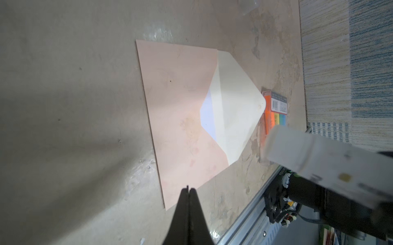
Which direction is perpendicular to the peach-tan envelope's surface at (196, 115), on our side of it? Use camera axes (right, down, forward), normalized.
[0.65, 0.02, -0.76]
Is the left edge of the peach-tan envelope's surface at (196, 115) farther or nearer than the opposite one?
nearer
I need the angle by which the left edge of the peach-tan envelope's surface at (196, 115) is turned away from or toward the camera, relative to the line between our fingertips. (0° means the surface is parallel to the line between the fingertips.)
37° toward the camera
